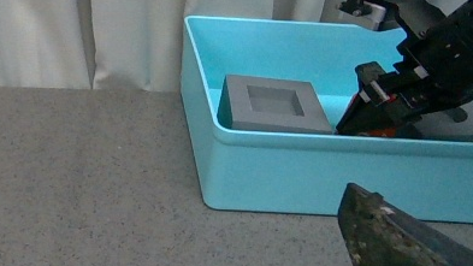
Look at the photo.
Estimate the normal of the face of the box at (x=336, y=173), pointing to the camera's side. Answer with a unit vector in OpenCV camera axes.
(0.15, 0.69, -0.71)
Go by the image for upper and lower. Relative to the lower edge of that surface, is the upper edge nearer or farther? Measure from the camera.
nearer
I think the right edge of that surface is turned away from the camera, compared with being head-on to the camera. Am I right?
yes
